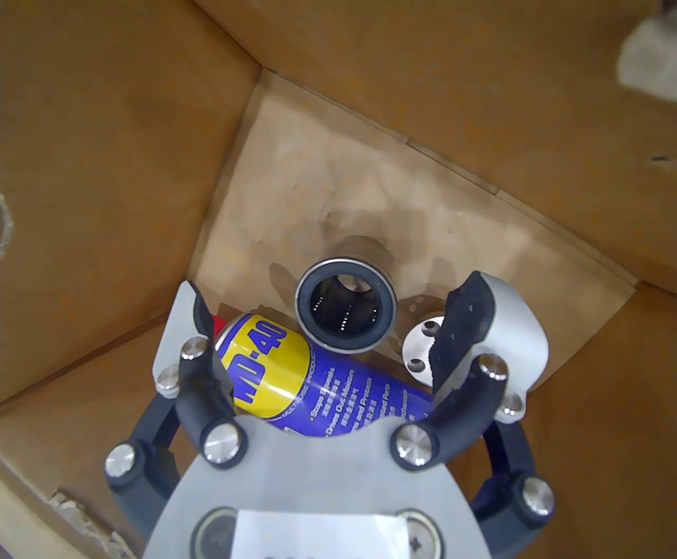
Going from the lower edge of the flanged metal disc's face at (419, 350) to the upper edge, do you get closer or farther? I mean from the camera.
Closer.
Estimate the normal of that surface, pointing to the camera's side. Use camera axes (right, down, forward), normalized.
x=-0.29, y=0.26, z=-0.92
